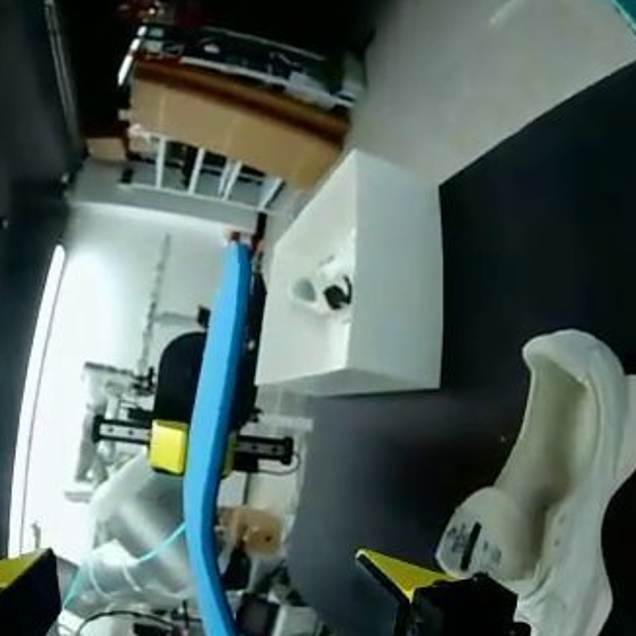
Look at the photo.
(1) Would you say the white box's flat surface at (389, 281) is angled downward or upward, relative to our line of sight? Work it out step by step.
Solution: Normal (right, down, forward): (0.45, -0.21, -0.87)
Result: Upward
